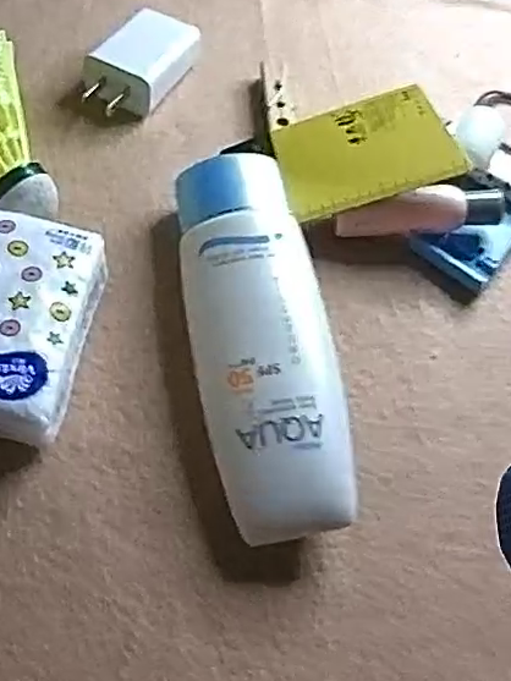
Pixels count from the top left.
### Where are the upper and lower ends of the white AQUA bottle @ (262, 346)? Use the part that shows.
(216, 156) and (305, 536)

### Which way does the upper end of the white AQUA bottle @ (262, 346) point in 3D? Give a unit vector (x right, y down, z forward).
[-0.21, -0.89, 0.41]

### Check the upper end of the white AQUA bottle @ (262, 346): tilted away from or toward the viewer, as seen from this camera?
away

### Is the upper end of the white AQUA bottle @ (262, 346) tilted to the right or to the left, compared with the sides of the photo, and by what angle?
13° left

